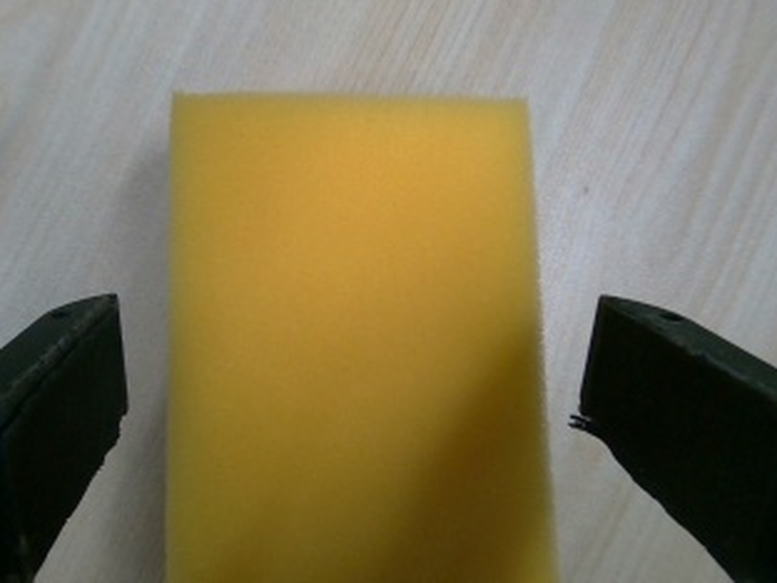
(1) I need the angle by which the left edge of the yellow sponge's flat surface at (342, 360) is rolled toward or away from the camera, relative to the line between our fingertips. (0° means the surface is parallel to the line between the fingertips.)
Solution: toward by 5 degrees
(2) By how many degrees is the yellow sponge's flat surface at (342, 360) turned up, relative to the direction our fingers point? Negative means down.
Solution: 23
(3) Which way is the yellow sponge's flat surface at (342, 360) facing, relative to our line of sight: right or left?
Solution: right
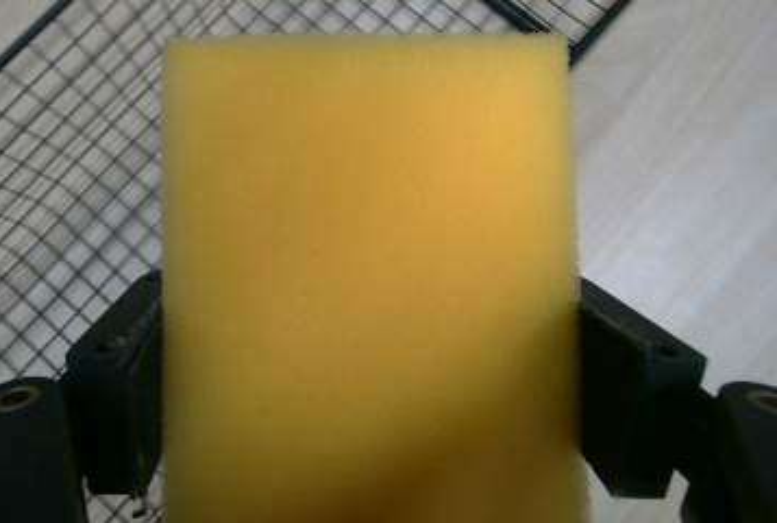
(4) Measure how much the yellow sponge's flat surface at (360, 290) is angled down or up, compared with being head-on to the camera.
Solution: down by 6 degrees
